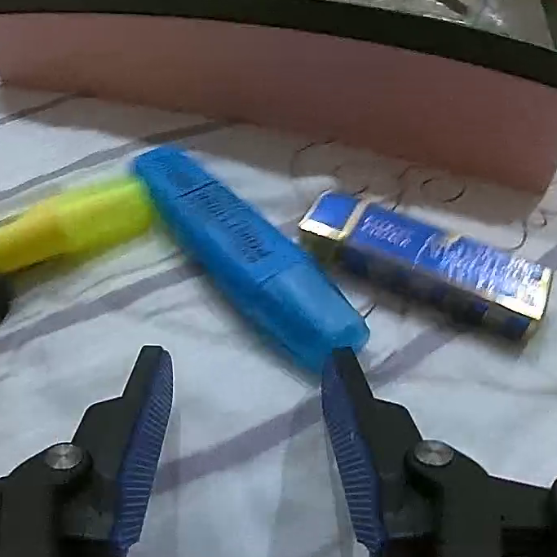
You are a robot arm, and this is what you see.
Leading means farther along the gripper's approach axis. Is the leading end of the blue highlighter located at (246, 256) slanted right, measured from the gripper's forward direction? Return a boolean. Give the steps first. Ends: upper (144, 149); lower (348, 362)
Axis, lower to upper (right, down, forward): [-0.62, -0.63, 0.47]
Fingers: [-0.07, -0.34, 0.94]
Result: False
